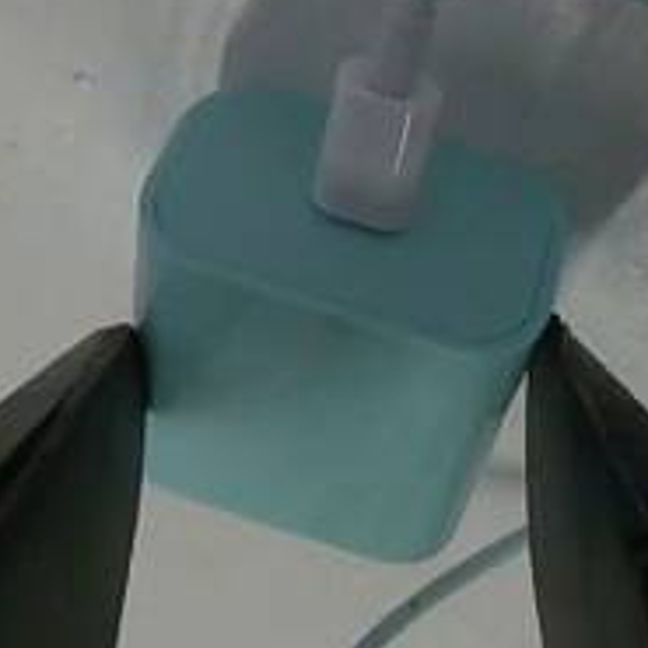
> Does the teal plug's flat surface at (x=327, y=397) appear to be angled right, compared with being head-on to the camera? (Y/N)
N
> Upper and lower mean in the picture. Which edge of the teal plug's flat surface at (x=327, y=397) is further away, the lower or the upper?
The lower edge.
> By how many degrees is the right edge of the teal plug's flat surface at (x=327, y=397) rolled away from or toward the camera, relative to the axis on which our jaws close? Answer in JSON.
{"direction": "toward", "degrees": 16}
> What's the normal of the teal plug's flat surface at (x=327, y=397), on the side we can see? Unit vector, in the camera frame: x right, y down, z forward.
(-0.31, 0.70, -0.64)
